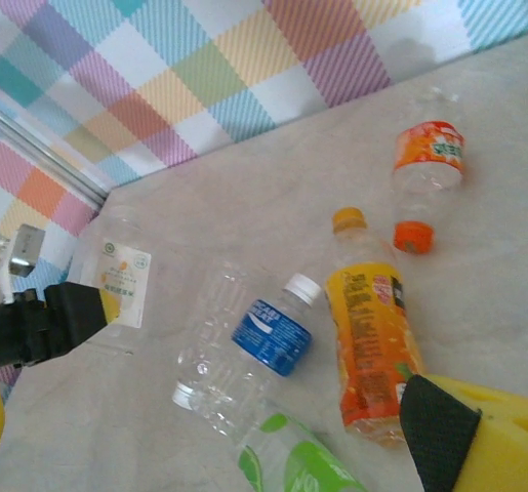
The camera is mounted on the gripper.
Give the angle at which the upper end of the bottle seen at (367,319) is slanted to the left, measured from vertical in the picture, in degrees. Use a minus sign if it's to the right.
7

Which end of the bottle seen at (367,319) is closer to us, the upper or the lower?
lower

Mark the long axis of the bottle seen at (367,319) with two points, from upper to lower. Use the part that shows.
(353,207) and (382,443)

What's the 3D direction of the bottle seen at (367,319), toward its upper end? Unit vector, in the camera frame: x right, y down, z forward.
x=0.06, y=-0.74, z=0.67

